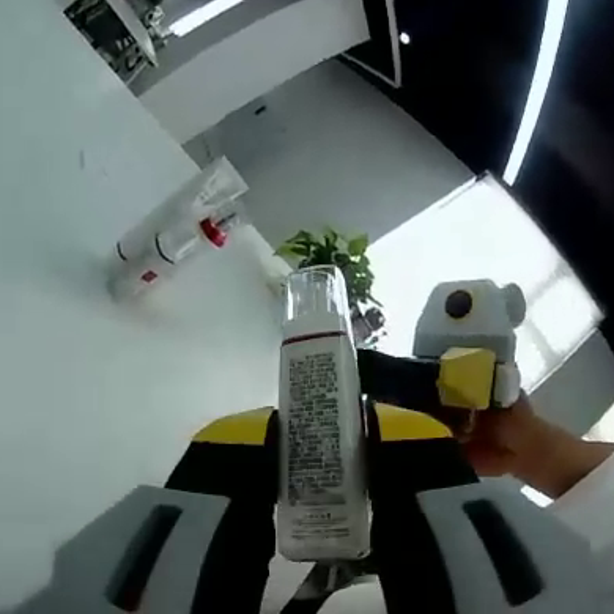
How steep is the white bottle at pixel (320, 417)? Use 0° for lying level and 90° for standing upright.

21 deg

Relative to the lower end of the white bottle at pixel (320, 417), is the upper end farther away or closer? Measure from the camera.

Farther away

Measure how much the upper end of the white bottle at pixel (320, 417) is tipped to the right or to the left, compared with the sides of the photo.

2 deg left

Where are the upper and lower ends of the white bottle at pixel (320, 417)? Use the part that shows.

(314, 266) and (325, 563)

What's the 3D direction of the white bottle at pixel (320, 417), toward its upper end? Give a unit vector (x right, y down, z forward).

x=-0.01, y=-0.83, z=0.56

